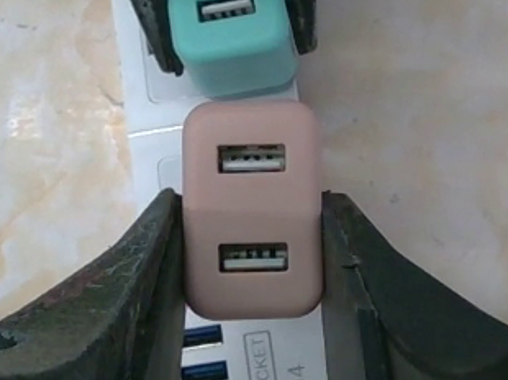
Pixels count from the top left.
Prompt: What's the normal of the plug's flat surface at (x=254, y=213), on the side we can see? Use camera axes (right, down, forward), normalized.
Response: x=0.00, y=-0.05, z=-1.00

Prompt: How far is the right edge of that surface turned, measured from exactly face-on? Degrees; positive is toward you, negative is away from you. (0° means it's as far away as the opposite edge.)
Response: 0

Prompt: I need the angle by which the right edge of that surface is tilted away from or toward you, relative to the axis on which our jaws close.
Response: Away by 1°

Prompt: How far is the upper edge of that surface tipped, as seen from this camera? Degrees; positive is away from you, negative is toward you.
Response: 1

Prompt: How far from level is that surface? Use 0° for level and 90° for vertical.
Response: 3°

